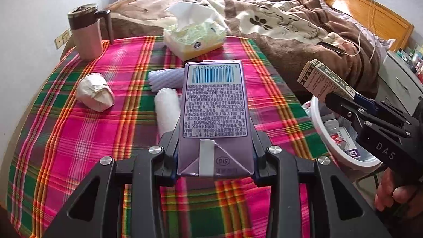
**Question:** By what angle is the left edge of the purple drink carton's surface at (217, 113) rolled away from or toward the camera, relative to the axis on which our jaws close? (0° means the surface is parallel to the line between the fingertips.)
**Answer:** away from the camera by 1 deg

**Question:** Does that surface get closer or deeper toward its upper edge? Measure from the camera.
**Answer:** deeper

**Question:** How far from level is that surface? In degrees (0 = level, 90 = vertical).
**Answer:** 21 deg

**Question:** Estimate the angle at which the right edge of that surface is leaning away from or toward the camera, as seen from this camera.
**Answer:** 0 deg

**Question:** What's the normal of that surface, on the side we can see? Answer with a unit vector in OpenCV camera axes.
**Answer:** (-0.04, -0.29, -0.96)

